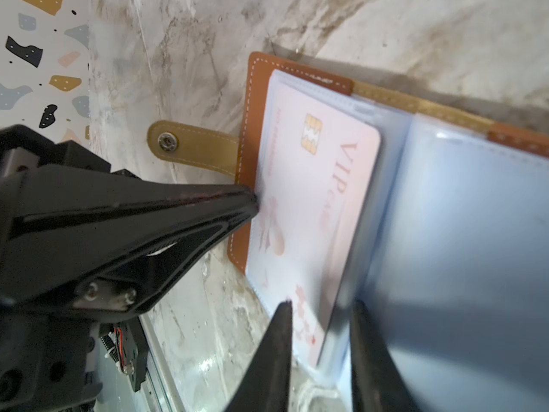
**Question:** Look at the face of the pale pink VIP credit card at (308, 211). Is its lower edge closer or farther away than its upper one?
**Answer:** farther away

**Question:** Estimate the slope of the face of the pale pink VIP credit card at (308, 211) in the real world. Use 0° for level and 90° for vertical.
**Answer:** 5°

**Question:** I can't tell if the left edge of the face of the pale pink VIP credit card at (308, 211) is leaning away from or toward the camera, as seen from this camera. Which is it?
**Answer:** away from the camera

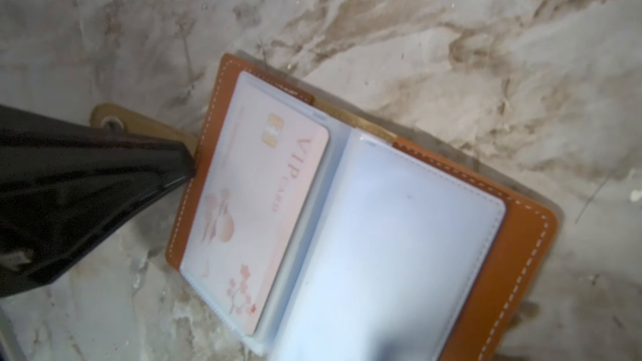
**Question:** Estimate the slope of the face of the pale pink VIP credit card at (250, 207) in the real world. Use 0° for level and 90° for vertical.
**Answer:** 3°

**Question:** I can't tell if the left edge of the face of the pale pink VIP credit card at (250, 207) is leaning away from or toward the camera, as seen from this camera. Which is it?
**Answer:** away from the camera

